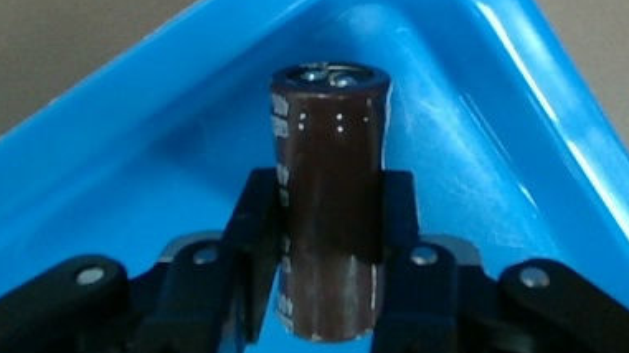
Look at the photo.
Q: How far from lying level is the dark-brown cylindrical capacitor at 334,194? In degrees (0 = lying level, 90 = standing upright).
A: 3°
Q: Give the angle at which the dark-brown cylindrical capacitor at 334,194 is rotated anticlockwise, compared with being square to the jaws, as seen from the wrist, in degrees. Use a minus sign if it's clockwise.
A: -2
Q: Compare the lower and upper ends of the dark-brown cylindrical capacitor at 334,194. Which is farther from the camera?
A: lower
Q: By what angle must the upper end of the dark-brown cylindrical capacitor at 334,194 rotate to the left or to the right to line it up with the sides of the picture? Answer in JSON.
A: {"turn": "none", "degrees": 0}
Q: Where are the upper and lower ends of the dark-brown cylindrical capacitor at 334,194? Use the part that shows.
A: 334,63 and 333,340
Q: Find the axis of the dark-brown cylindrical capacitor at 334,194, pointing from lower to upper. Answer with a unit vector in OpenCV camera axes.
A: [-0.01, -0.90, -0.43]
